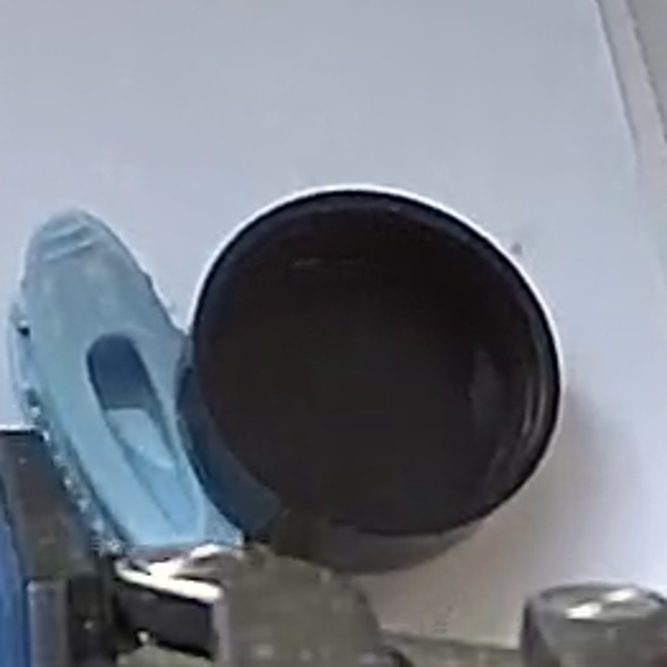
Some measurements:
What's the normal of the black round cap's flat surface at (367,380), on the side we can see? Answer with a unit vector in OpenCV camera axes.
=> (0.13, -0.28, -0.95)
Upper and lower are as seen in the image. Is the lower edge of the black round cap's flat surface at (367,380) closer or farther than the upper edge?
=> closer
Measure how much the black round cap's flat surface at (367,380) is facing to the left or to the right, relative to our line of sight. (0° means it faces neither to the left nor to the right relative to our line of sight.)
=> right by 9°
